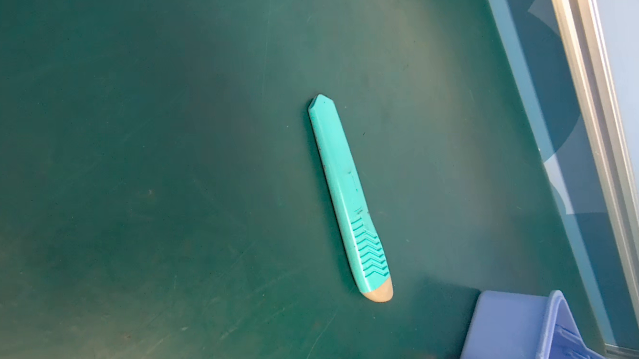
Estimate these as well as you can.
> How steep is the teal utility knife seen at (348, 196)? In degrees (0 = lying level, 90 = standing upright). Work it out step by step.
Ends: upper (319, 95); lower (378, 303)
Axis, lower to upper (right, down, forward): (-0.30, -0.95, -0.09)
Up: (0.68, -0.08, -0.73)
Result: 4 deg
